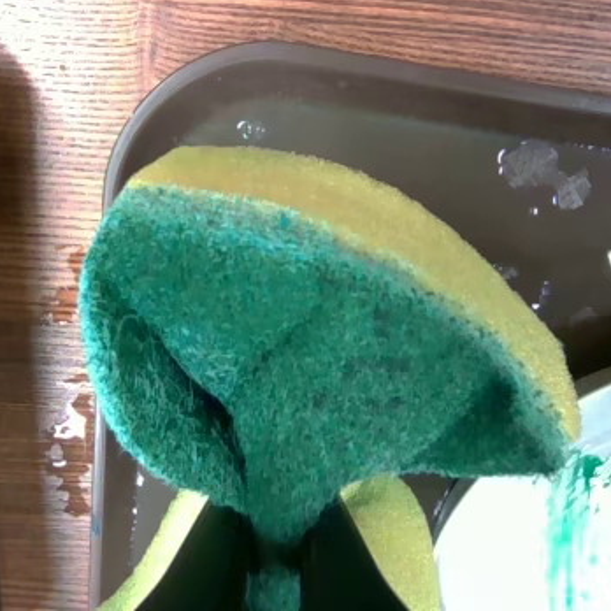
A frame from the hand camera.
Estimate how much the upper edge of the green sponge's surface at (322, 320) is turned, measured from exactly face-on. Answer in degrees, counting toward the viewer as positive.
30
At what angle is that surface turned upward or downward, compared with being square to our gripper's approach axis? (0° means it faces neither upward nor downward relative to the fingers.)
2° down
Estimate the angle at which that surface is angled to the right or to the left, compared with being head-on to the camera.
2° left
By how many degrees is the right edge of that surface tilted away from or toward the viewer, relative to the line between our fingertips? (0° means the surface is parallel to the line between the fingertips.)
5° toward
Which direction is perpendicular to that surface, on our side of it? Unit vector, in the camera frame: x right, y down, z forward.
x=-0.05, y=0.48, z=-0.87
